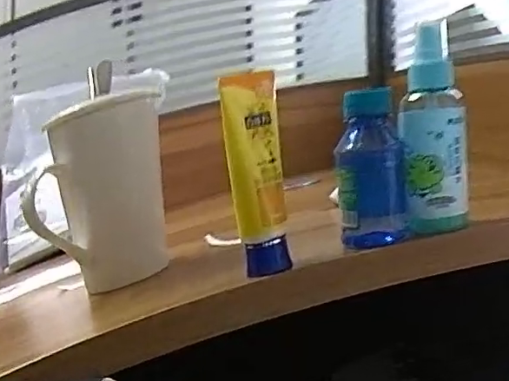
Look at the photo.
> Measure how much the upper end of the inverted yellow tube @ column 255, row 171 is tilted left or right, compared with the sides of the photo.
left by 8°
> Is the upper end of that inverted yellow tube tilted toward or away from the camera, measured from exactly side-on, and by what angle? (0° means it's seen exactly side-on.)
toward by 2°
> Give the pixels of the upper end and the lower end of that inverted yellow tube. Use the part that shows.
column 244, row 67 and column 272, row 275
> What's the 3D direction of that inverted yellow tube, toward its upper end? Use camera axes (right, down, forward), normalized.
[-0.20, -0.98, -0.05]
